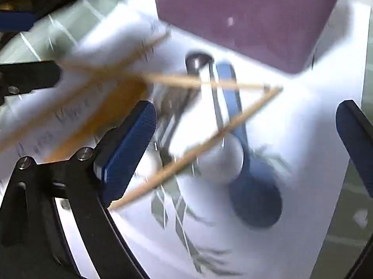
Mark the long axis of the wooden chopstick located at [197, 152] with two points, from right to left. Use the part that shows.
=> [280, 86] and [111, 209]
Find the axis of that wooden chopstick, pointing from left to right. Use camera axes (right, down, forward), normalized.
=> [0.80, -0.59, 0.12]
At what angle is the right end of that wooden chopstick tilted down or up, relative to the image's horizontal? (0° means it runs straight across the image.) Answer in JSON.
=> {"direction": "up", "degrees": 36}
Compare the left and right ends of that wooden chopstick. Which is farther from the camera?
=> right
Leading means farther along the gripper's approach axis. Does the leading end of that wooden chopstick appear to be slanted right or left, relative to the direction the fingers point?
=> right
